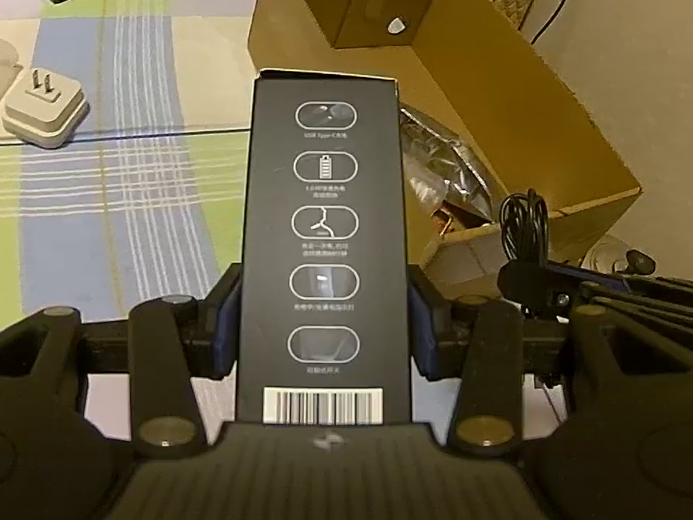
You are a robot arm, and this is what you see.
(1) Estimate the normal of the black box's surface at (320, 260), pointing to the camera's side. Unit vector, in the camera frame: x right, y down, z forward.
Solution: (0.10, -0.28, -0.96)
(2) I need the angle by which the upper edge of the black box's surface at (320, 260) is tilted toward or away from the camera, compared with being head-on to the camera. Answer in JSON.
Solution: {"direction": "away", "degrees": 16}
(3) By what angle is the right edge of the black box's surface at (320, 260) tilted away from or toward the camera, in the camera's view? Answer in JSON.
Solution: {"direction": "away", "degrees": 3}
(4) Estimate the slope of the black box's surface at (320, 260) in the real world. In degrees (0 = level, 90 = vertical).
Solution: 20 deg.
